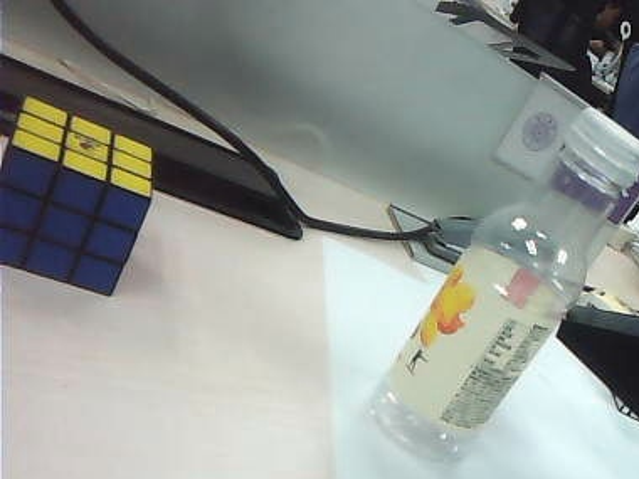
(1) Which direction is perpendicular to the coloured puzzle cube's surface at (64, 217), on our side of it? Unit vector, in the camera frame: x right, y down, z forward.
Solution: x=0.14, y=0.49, z=-0.86
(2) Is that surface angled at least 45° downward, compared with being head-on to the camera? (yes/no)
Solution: no
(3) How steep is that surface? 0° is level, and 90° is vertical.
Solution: 90°
